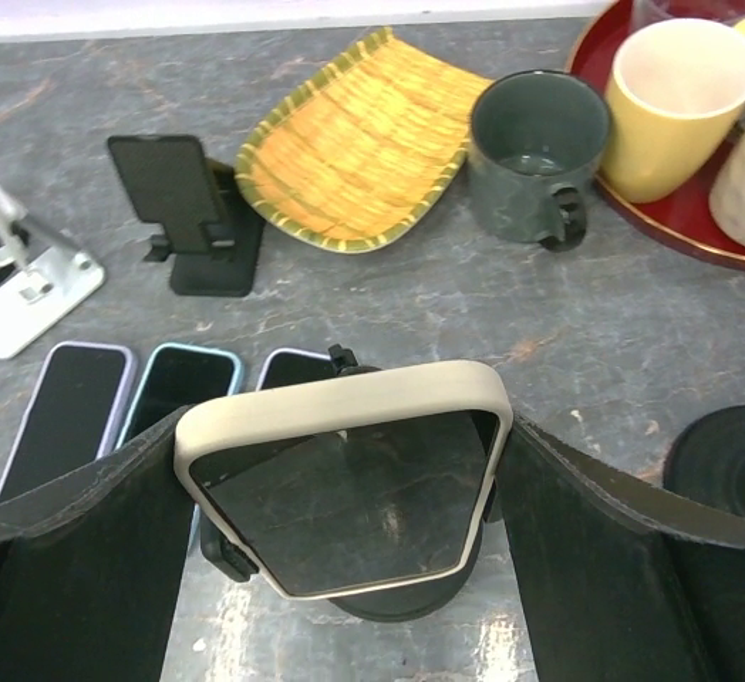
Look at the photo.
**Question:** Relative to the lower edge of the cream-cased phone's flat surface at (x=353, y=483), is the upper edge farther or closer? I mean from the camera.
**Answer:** Closer.

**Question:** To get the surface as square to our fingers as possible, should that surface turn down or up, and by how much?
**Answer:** Turn it 1 degree up.

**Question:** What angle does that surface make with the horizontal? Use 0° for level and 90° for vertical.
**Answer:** 75 degrees.

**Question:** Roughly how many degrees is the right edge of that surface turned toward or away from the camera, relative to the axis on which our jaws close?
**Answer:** 7 degrees away from the camera.

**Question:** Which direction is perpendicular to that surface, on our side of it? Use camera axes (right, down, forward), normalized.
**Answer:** [0.14, 0.77, -0.62]

